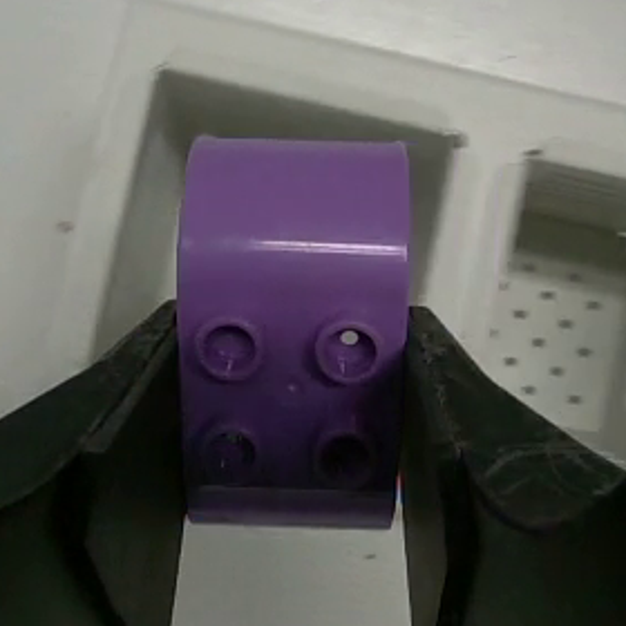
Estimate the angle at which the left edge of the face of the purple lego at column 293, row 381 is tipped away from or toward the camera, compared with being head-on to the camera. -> away from the camera by 1 degree
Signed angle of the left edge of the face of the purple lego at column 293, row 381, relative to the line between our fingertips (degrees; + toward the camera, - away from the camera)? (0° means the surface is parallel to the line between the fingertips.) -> 2
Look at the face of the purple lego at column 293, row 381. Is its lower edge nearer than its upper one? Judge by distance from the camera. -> no
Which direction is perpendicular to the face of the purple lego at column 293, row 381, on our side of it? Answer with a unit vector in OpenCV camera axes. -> [0.00, 0.38, -0.92]
